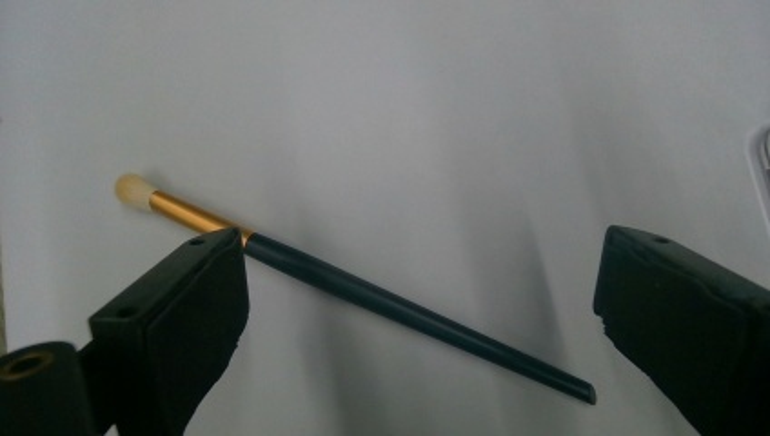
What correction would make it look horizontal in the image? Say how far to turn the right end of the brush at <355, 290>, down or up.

turn it up by 24 degrees

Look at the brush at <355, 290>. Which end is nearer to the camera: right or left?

the right end

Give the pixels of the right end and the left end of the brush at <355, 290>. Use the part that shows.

<596, 397> and <116, 182>

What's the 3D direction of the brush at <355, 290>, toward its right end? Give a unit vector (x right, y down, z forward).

x=0.92, y=0.39, z=-0.11

